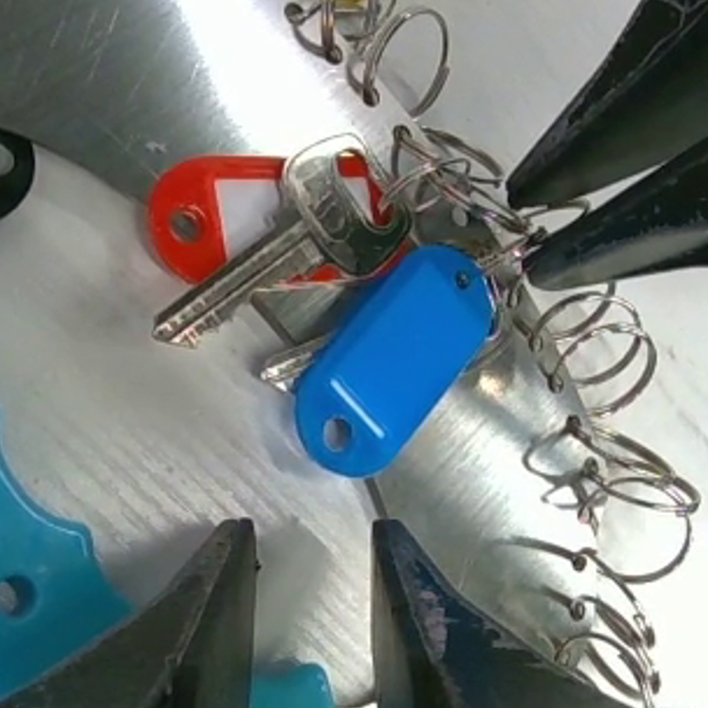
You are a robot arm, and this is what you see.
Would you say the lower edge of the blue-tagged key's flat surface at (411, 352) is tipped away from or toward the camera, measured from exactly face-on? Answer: Toward the camera
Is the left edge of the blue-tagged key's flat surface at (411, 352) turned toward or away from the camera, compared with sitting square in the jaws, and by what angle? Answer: Toward the camera by 25 degrees
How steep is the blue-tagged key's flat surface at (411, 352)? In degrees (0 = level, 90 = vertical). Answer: 5 degrees
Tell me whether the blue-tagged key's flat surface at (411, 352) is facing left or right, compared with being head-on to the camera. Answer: Right
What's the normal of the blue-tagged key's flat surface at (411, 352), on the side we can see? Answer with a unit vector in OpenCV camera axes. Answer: x=0.45, y=-0.13, z=-0.88
